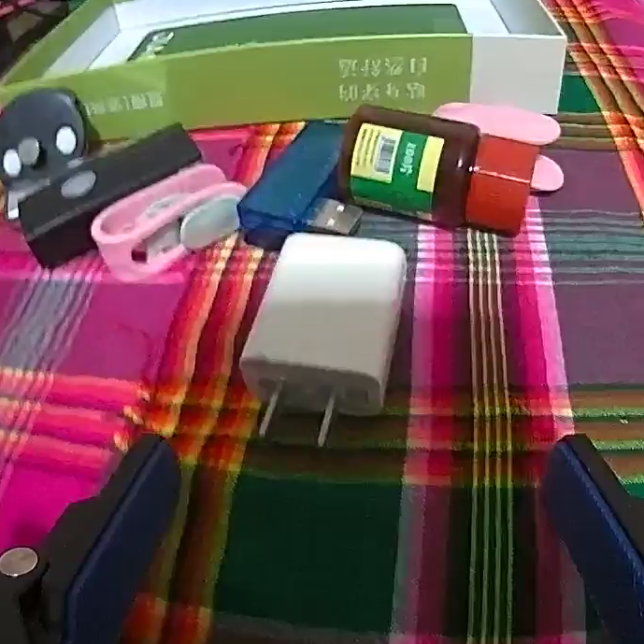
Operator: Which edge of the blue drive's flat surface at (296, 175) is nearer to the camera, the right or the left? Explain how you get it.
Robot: Normal (right, down, forward): (-0.09, -0.61, -0.79)
Result: the right edge
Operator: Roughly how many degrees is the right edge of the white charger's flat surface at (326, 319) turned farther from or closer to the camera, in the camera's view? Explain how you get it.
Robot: Normal (right, down, forward): (-0.11, -0.60, -0.79)
Result: 7 degrees closer to the camera
